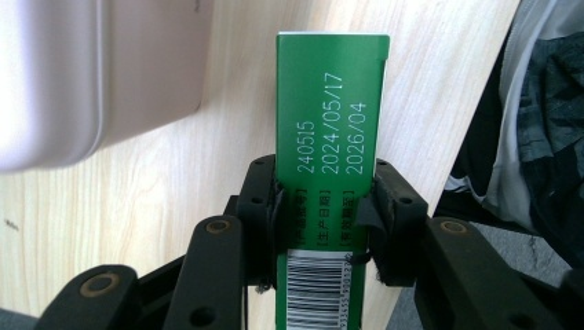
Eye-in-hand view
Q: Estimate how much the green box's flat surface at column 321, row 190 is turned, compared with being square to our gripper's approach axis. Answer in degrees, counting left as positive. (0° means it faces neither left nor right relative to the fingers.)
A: 2
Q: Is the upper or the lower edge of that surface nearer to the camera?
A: Upper
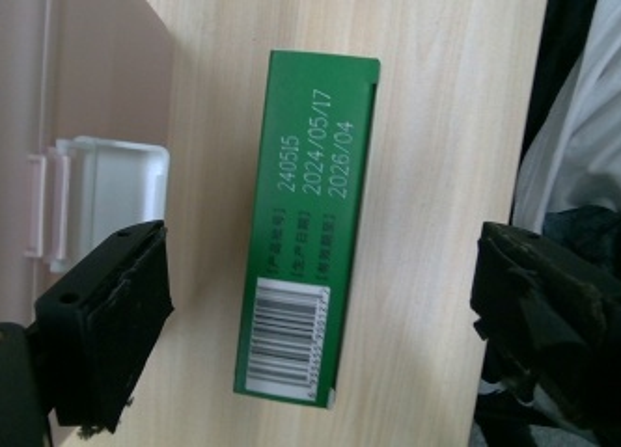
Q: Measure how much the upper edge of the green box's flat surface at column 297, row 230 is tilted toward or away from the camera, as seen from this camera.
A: 4° toward
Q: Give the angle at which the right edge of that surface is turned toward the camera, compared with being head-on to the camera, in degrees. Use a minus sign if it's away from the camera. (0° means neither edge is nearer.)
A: 2
